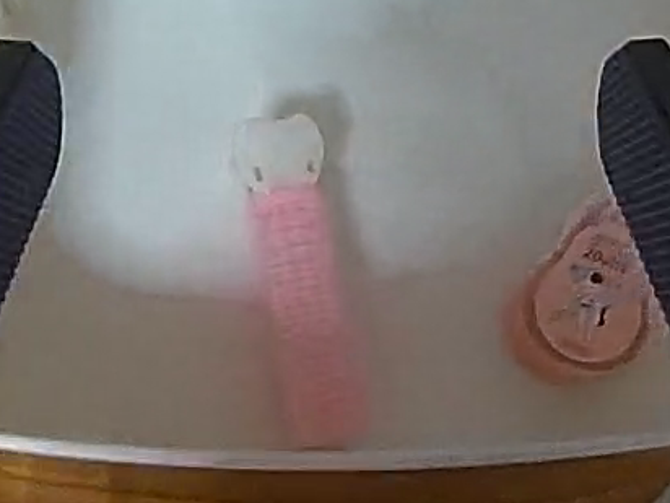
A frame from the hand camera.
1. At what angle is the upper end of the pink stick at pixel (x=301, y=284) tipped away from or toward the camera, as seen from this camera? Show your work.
Ends: upper (x=271, y=117); lower (x=333, y=450)
Axis, lower to upper (right, down, forward): (-0.18, -0.98, -0.04)
Result: 4° toward
